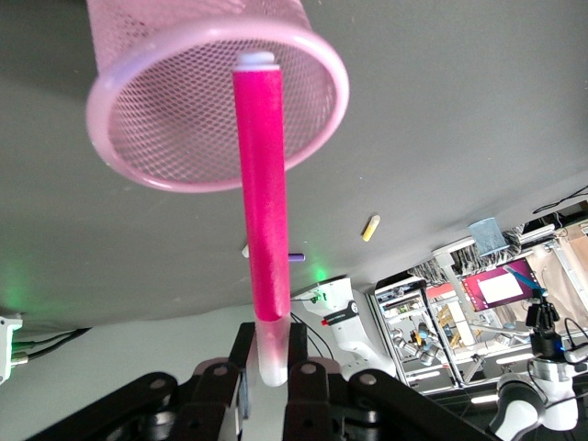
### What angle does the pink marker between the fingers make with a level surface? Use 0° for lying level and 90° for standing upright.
43°

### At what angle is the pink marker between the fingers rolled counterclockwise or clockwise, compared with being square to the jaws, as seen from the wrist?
0°

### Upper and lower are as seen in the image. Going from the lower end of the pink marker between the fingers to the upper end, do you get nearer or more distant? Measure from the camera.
Nearer

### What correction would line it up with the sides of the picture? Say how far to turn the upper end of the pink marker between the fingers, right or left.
Turn it 3° right

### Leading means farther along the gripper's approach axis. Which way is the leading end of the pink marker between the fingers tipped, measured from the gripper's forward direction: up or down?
Down

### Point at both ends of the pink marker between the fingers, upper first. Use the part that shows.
[257, 51] and [276, 385]

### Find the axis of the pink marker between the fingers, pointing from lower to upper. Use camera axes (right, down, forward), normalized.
(-0.02, -0.90, -0.43)

